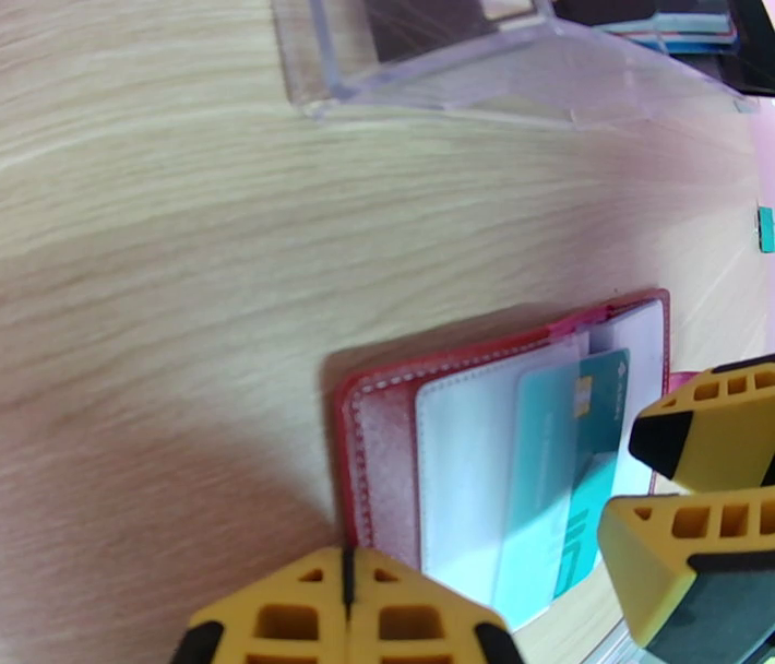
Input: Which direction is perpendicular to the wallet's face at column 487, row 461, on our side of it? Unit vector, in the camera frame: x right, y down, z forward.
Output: (0.48, 0.09, -0.87)
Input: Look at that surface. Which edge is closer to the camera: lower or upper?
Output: the upper edge
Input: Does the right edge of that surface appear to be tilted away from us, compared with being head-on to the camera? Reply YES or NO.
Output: YES
